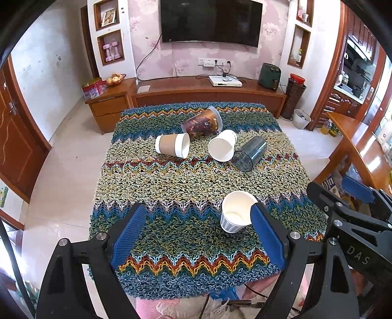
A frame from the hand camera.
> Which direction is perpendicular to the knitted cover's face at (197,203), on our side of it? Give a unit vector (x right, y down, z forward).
x=0.01, y=-0.63, z=-0.78
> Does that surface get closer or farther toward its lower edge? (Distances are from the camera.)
closer
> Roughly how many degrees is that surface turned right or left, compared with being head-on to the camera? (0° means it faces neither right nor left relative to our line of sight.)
right by 1°
